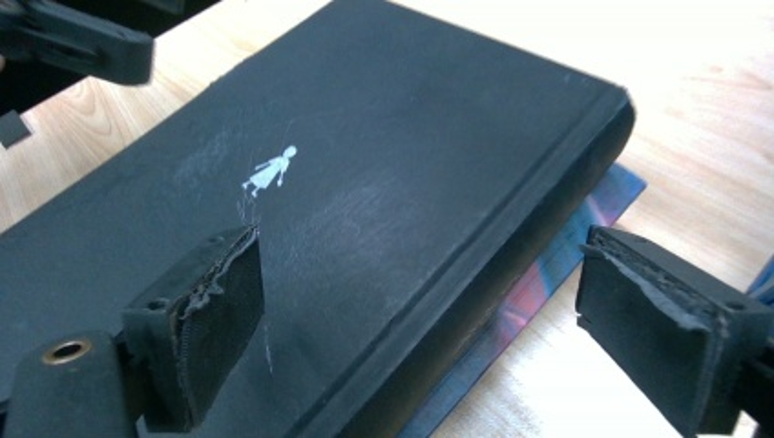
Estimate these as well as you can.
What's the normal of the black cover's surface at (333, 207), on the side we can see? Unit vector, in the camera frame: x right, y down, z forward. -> x=-0.15, y=-0.50, z=-0.85
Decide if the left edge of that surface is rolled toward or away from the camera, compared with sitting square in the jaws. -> Away.
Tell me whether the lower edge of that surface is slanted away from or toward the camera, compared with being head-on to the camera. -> Toward.
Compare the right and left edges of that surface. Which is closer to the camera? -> The right edge.
